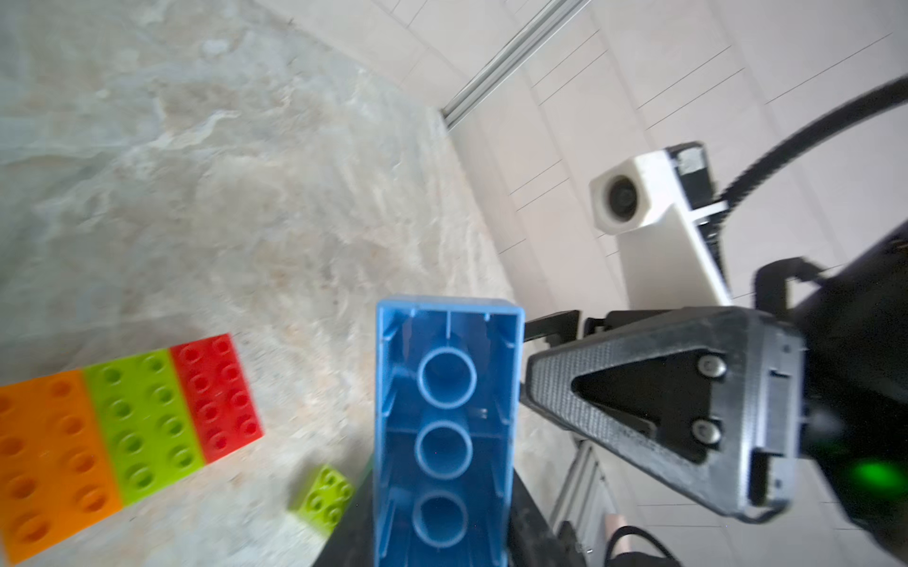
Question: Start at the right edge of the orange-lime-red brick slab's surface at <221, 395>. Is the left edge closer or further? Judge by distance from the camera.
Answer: Closer

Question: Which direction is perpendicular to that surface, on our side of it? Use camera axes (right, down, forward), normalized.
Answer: (0.79, -0.33, -0.52)

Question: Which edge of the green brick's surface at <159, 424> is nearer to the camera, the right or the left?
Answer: The left edge

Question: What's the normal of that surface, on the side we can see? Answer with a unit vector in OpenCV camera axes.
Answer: (0.83, -0.34, -0.45)

